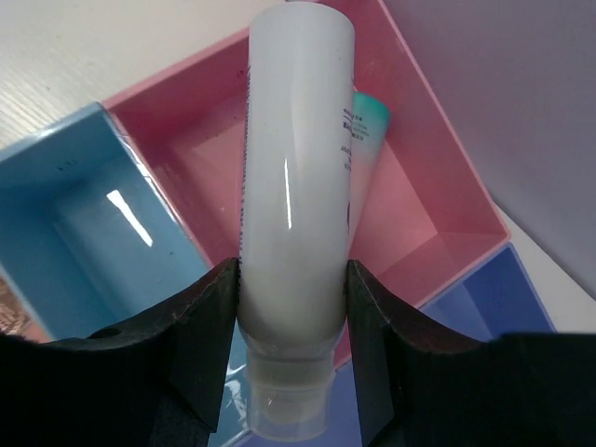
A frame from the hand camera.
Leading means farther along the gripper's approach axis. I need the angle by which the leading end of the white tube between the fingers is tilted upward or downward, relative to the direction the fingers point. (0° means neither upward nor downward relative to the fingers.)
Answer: up by 40°
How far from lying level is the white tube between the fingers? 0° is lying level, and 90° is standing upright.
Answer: 1°
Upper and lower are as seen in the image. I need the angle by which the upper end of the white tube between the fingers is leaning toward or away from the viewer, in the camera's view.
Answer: 0°
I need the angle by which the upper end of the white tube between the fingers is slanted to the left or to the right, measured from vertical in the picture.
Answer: right by 1°
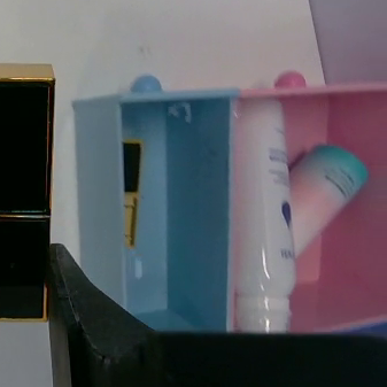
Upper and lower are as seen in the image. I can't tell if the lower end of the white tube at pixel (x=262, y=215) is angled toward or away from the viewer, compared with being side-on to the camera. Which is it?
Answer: toward
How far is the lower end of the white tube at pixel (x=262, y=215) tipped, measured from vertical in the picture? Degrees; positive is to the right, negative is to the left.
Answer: 1
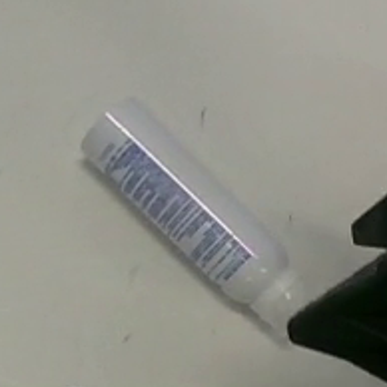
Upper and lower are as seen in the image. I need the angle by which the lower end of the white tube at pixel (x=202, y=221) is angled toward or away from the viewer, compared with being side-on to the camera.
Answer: toward by 4°
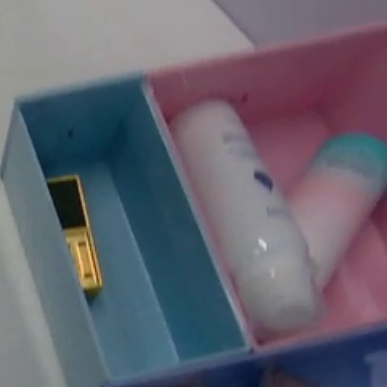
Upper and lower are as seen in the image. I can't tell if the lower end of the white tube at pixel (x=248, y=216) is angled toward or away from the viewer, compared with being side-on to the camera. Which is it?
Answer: toward
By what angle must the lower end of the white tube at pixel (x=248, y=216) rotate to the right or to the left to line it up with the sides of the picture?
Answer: turn it left by 24°
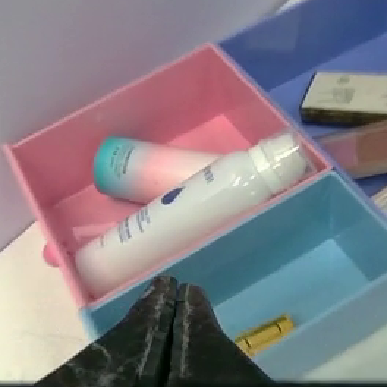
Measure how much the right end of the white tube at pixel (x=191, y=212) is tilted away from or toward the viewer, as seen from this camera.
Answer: toward by 14°
